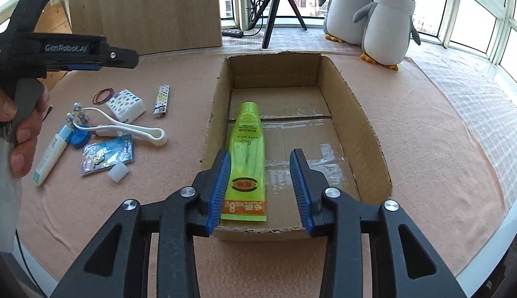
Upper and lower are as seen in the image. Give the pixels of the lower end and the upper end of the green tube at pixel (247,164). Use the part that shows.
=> (245,227) and (249,101)
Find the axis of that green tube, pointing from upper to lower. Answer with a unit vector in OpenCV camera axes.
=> x=0.00, y=0.87, z=-0.50
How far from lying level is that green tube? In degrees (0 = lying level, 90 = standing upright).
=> 6 degrees
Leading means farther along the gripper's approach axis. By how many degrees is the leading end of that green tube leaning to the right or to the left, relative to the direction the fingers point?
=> 0 degrees
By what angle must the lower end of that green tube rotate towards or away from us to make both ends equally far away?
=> turn it 28 degrees away from us
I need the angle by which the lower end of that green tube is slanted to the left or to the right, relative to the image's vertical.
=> 2 degrees to the left
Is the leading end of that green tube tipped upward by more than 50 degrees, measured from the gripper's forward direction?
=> no
